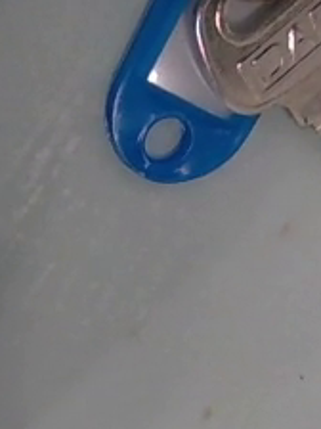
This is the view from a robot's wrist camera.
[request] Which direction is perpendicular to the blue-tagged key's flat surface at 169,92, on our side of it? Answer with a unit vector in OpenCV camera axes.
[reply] [0.22, 0.32, -0.92]
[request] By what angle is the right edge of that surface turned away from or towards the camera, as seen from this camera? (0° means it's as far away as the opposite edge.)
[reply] Away from the camera by 14°
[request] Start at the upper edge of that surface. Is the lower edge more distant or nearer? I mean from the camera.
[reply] More distant
